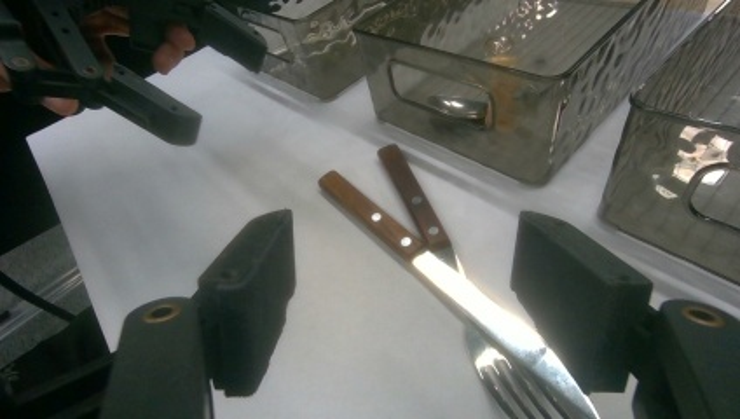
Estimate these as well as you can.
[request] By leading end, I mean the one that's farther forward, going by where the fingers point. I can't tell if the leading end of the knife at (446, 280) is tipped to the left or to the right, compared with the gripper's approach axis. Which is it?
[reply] left
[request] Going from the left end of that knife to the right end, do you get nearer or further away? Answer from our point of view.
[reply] nearer
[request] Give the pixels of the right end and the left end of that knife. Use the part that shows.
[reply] (600, 413) and (324, 174)
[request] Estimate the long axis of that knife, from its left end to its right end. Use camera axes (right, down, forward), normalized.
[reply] [0.61, 0.52, -0.59]
